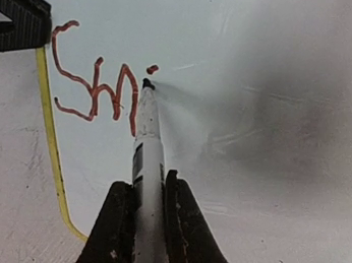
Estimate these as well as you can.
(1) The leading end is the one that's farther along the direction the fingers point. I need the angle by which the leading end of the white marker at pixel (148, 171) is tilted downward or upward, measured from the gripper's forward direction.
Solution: 10 degrees down
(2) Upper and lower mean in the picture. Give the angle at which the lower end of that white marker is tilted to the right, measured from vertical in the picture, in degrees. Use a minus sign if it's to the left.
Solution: 2
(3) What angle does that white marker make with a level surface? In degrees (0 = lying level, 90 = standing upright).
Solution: 33 degrees
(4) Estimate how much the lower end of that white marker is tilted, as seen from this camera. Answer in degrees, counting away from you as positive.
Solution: -54
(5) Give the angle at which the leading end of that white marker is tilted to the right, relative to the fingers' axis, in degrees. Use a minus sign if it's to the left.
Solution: -1
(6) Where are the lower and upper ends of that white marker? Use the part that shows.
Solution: (151, 262) and (145, 79)
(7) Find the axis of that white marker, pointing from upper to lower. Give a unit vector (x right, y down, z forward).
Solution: [0.09, 0.56, -0.82]
